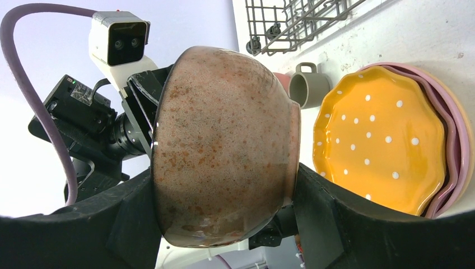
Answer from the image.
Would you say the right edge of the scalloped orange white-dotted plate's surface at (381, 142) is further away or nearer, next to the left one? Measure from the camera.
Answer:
nearer
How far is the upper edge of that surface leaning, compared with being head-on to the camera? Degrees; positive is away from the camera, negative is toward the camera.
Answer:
-2
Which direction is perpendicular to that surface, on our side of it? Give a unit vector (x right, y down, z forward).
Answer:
x=-0.96, y=0.01, z=-0.28
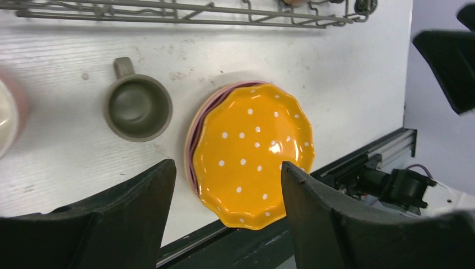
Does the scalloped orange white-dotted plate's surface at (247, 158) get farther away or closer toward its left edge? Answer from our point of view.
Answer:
closer
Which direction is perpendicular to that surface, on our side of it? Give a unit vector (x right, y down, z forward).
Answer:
x=0.52, y=0.08, z=-0.85
